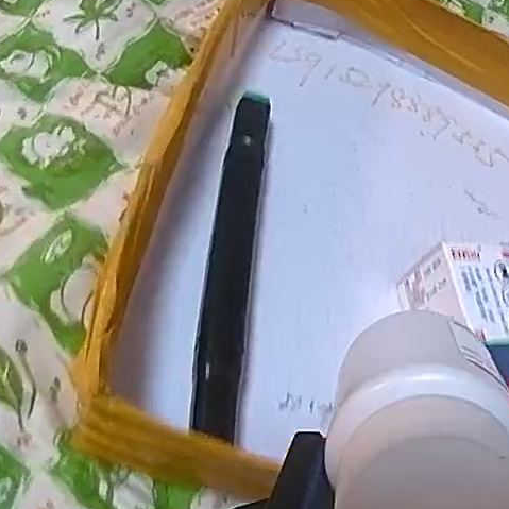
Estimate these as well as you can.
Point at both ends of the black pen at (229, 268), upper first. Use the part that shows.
(254, 94) and (214, 443)
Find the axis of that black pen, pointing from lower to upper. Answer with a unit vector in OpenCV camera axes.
x=0.08, y=-0.85, z=0.52
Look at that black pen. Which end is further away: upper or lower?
Upper
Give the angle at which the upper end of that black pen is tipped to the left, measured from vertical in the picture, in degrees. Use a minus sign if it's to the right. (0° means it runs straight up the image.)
-6
